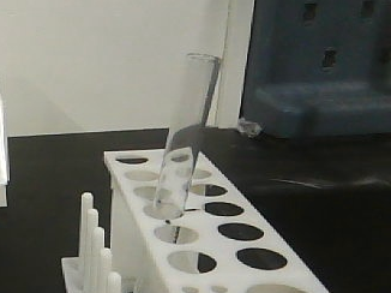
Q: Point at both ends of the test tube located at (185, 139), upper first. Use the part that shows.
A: (206, 55) and (165, 219)
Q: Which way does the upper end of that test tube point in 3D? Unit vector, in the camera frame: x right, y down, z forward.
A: x=0.17, y=-0.74, z=-0.65
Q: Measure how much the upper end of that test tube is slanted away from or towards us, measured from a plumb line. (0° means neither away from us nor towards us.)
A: Towards by 22°
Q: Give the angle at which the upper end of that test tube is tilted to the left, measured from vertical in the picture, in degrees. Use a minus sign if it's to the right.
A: -14
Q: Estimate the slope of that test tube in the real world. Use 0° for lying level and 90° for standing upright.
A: 67°
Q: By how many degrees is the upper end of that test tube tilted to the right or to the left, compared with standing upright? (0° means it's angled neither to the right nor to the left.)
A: Right by 6°
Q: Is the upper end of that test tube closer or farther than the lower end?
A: Closer
